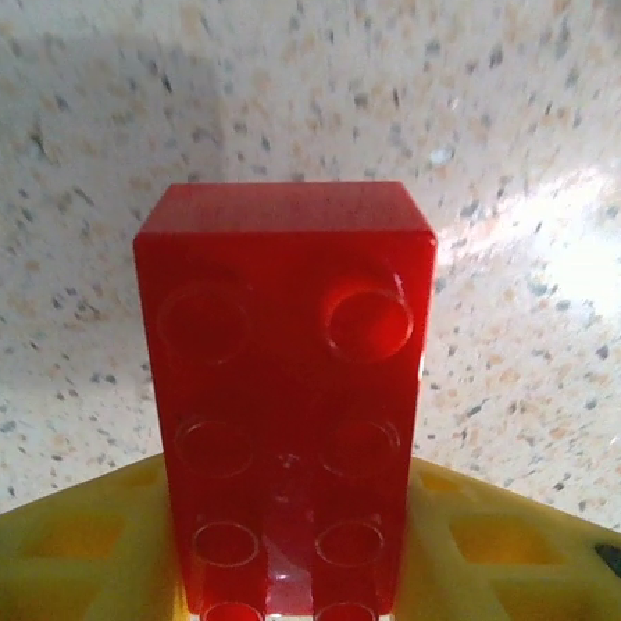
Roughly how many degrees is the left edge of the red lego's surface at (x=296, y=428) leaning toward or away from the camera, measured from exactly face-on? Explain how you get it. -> Normal (right, down, forward): [0.04, 0.46, -0.89]
Result: Toward by 1 degree.
